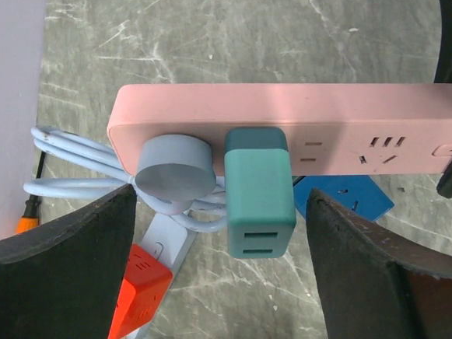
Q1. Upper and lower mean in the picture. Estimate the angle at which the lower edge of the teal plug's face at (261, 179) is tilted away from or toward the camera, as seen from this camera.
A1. toward by 27°

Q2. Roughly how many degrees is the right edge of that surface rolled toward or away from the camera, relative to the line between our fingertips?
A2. 0°

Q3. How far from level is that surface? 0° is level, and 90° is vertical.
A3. 32°

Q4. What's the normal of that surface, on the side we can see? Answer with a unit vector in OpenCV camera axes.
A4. (-0.02, -0.48, -0.87)

